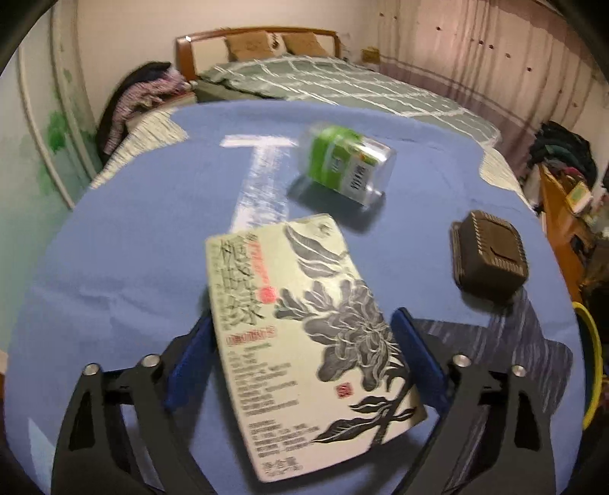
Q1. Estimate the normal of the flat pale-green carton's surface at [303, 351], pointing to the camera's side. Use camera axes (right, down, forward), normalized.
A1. (0.04, -0.58, -0.81)

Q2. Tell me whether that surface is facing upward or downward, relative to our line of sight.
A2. Upward

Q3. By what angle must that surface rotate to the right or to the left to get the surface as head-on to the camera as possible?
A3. Turn it to the left by 2°

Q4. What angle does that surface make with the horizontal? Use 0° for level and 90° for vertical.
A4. 3°

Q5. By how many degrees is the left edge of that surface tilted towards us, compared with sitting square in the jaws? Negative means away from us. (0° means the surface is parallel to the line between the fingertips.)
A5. 1

